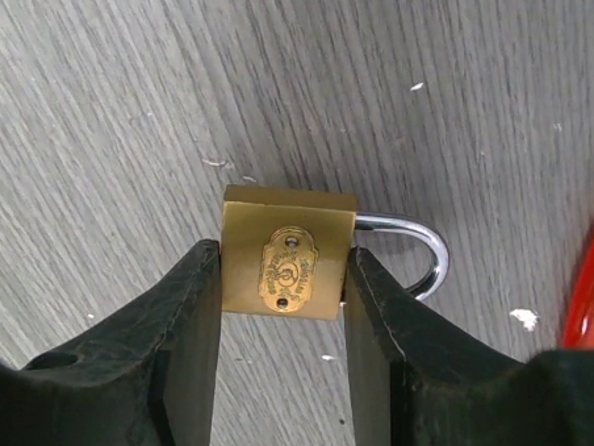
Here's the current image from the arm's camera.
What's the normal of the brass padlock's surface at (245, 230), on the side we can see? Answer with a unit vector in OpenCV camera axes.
(-0.03, 0.38, -0.92)
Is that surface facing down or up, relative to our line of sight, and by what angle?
down by 23 deg
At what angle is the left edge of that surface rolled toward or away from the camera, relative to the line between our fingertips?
away by 2 deg
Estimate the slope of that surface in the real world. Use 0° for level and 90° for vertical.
12 deg
